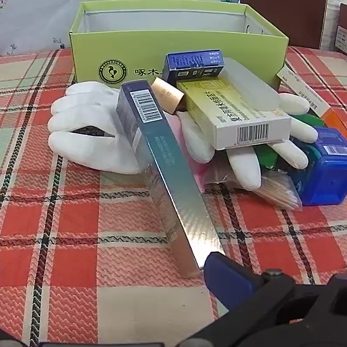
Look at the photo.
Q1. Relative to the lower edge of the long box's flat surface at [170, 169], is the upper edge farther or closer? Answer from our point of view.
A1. farther

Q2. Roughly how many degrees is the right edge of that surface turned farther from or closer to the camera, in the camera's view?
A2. 17° farther

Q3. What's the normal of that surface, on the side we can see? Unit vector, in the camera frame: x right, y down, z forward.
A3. (0.28, -0.41, -0.87)

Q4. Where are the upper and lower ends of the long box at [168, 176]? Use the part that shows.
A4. [125, 82] and [207, 271]

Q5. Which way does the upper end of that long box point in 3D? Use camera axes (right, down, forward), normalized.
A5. (-0.39, -0.88, 0.27)

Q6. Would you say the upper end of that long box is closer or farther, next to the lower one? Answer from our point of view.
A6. farther

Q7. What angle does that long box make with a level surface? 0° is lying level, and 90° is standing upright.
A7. 26°

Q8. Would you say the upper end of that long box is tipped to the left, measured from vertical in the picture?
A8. yep

